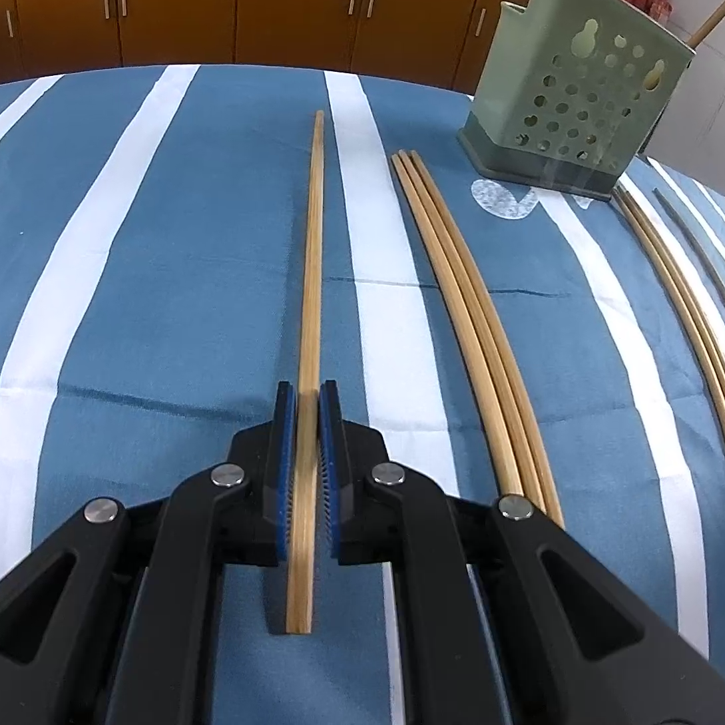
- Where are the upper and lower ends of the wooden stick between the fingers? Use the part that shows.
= 318,110 and 298,633
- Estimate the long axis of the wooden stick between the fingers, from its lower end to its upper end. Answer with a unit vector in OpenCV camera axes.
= [-0.04, -0.87, 0.49]
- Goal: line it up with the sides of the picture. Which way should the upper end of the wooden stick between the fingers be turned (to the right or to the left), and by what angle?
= turn it 2° left
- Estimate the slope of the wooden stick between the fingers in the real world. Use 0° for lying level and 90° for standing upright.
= 0°
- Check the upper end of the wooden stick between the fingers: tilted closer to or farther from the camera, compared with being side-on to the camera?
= farther
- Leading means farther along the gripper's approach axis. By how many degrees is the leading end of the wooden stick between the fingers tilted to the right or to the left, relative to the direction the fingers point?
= 3° right
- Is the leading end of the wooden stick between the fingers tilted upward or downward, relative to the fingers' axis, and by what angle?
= 35° up
